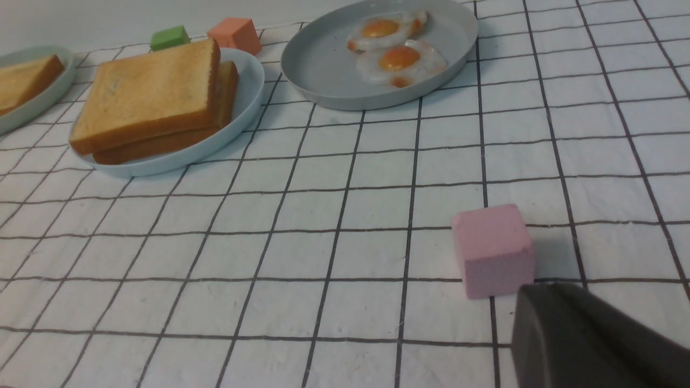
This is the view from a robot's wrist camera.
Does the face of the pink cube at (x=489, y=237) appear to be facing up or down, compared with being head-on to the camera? Up.
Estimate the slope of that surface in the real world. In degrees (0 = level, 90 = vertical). 1 degree.
